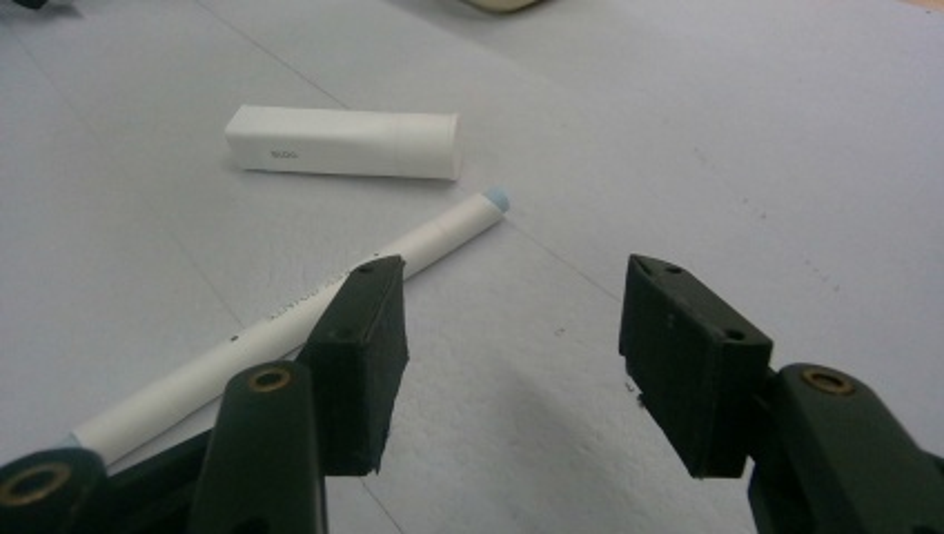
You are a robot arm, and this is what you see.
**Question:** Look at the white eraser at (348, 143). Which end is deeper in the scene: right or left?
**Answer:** Left

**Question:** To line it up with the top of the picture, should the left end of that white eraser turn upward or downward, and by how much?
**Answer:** Turn it down by 4 degrees

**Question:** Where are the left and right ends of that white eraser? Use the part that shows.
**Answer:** (225, 134) and (458, 151)

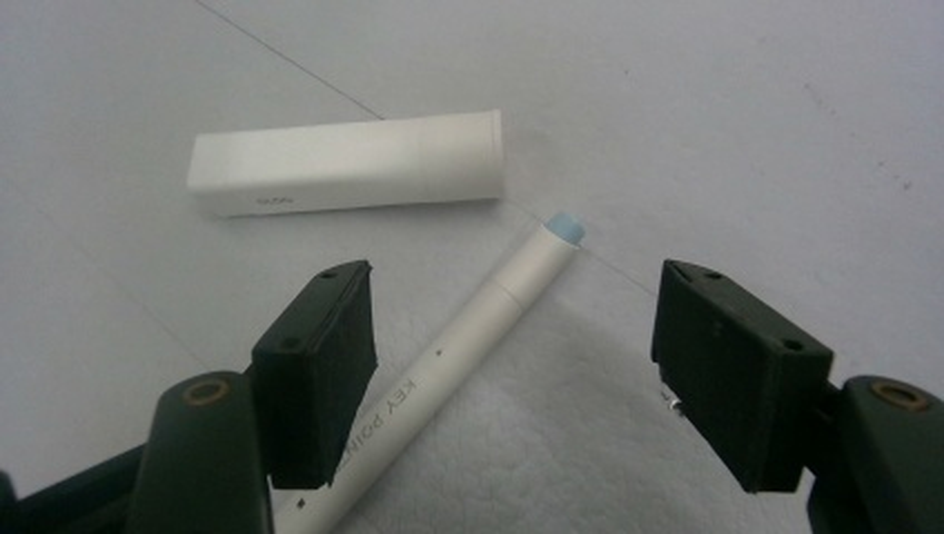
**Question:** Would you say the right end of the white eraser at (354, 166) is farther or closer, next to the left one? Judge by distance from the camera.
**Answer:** Closer

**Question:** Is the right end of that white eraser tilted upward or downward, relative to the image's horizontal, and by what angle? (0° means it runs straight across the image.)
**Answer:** Up by 5 degrees

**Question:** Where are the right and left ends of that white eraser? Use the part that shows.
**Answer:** (502, 152) and (187, 181)

